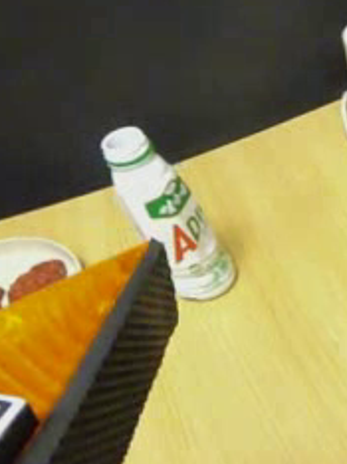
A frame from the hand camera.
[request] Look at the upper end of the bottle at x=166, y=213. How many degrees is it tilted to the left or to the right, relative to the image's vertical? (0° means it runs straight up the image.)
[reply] left by 34°
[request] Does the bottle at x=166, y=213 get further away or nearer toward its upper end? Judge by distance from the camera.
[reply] nearer
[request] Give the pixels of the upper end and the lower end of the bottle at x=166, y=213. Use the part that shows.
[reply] x=113, y=131 and x=223, y=292
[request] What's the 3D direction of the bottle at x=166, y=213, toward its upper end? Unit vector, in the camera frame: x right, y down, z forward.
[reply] [-0.43, -0.73, -0.53]
